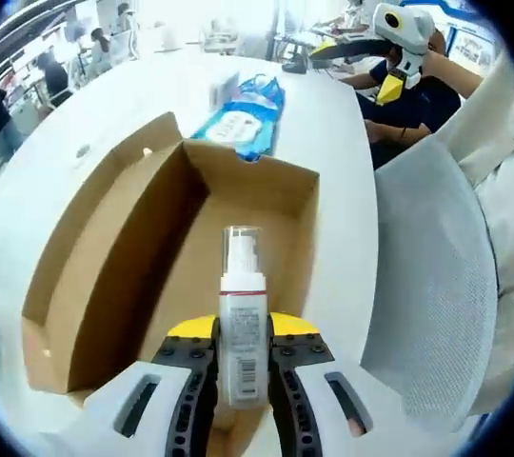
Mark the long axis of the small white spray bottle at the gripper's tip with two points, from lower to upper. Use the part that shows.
242,413 and 243,226

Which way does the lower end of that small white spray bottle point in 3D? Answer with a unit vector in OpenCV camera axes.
[0.02, 0.92, -0.40]

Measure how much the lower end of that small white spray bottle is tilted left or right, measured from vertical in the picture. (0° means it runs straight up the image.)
0°

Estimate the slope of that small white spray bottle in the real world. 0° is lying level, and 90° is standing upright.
3°

